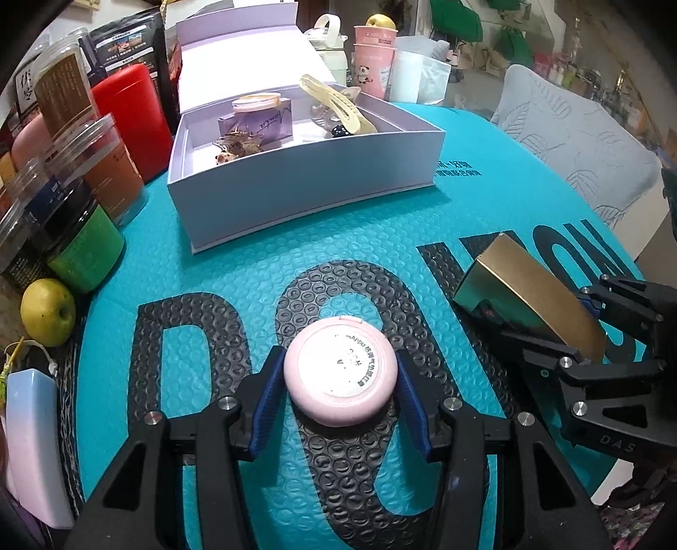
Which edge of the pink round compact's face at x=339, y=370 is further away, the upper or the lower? The upper edge.
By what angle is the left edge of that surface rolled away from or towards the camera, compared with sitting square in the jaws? Towards the camera by 2°.
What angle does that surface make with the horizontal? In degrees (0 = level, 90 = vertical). 2°.
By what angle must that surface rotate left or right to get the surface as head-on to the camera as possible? Turn it left by 3°.
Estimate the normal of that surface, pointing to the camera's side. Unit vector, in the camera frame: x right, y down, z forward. (0.05, -0.64, -0.76)
